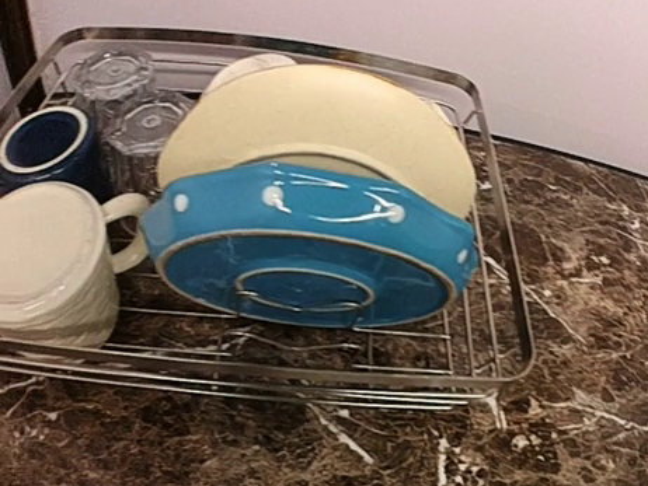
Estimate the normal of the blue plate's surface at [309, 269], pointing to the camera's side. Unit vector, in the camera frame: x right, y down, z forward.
[-0.09, 0.91, -0.41]
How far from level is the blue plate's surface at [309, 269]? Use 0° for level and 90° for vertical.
76°
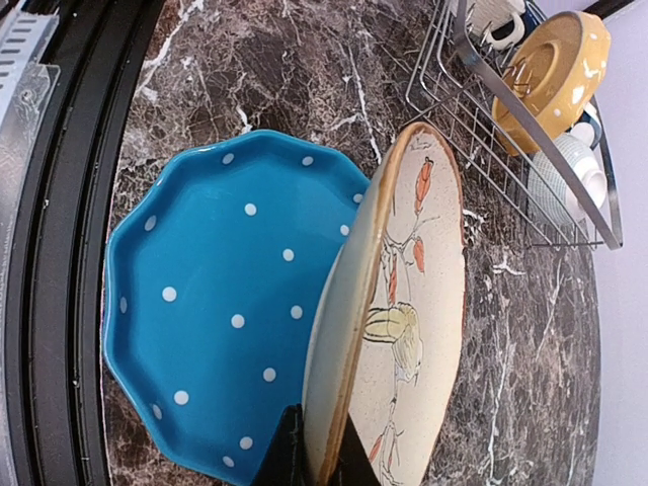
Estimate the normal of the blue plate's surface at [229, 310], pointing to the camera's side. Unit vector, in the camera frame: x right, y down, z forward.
[0.54, -0.20, -0.82]
